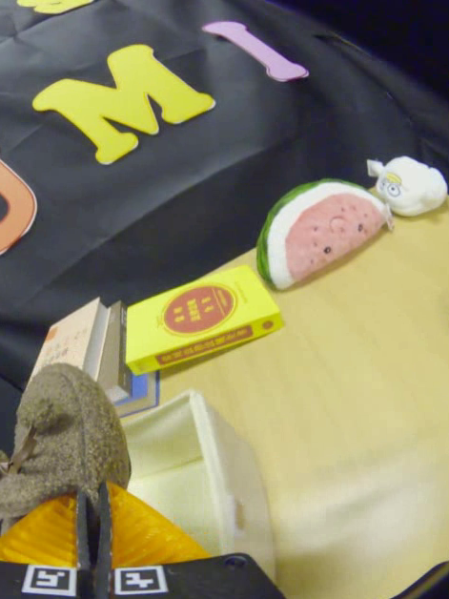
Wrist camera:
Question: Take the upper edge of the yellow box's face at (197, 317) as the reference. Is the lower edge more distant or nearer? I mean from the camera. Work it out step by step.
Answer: Normal (right, down, forward): [-0.24, -0.74, -0.63]
Result: nearer

